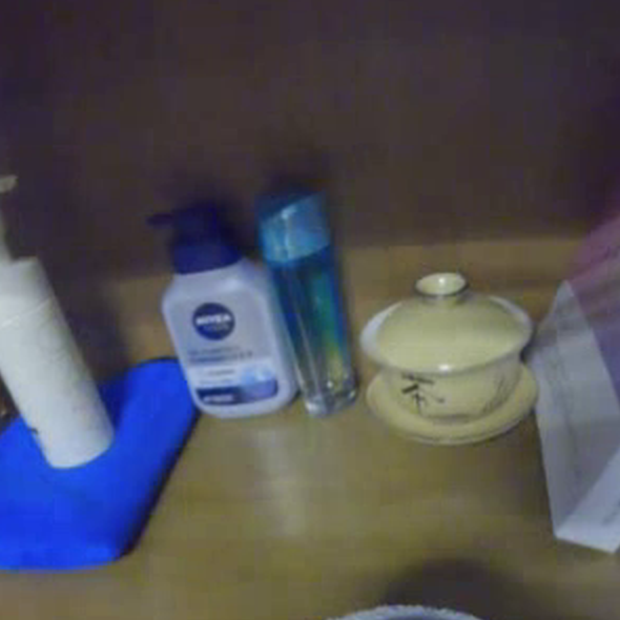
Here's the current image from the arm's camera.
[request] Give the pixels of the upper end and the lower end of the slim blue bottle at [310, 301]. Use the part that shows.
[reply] [283, 190] and [339, 413]
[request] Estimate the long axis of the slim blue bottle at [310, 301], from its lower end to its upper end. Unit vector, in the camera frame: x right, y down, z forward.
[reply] x=-0.21, y=-0.90, z=-0.39
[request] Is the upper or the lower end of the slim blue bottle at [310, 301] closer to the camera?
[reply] the upper end
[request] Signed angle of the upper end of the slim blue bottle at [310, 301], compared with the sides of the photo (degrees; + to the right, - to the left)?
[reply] -14
